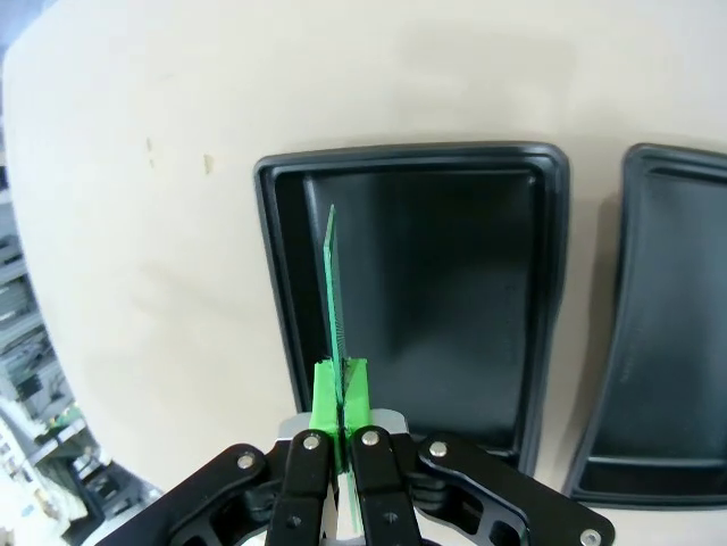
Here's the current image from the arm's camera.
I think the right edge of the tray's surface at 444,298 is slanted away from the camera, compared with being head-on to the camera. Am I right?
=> No
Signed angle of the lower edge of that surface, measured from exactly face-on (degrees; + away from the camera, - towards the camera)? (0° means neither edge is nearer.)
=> 24
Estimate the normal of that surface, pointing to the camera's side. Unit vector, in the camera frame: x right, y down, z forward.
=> (-0.39, 0.35, -0.85)
